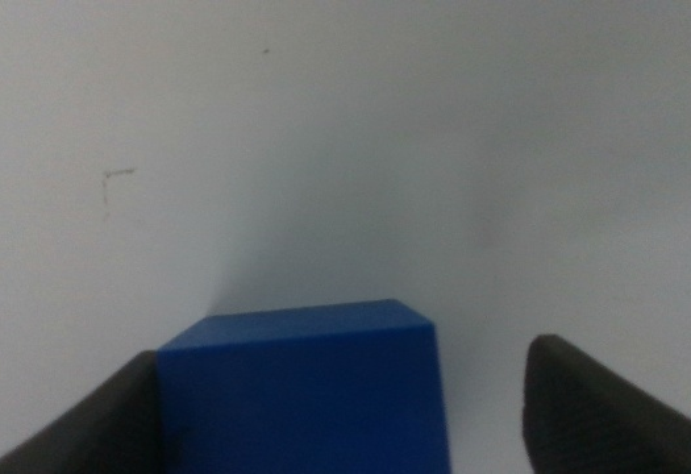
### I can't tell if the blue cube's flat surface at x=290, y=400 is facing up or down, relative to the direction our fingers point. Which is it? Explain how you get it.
Normal (right, down, forward): x=0.07, y=-0.05, z=-1.00
Fingers: x=-0.02, y=-0.37, z=0.93
Result: Up.

